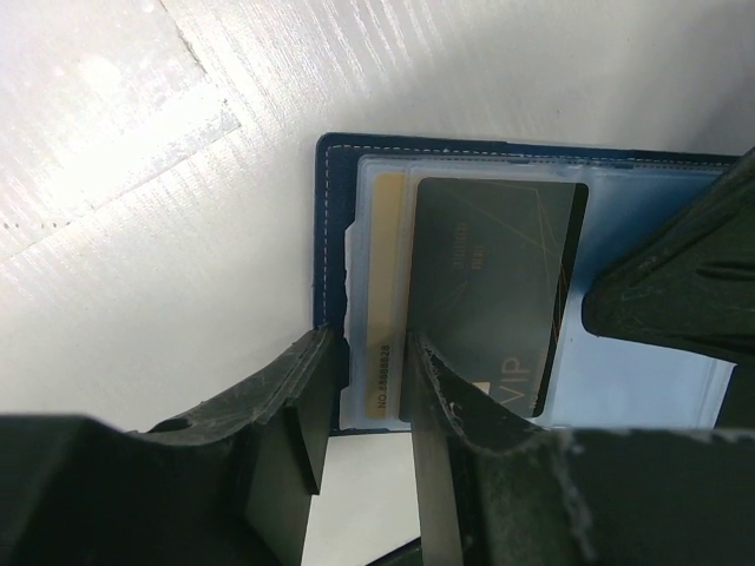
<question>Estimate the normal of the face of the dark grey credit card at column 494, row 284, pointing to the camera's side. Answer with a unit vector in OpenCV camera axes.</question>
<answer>x=0.08, y=0.34, z=-0.94</answer>
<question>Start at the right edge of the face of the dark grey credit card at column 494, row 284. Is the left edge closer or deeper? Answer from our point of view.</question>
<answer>closer</answer>
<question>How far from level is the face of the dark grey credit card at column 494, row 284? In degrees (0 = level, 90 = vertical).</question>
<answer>3 deg</answer>
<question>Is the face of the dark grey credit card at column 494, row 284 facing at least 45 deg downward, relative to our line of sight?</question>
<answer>no</answer>
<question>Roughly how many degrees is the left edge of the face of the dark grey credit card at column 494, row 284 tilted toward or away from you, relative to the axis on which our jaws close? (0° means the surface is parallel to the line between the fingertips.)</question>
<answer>toward by 6 deg</answer>
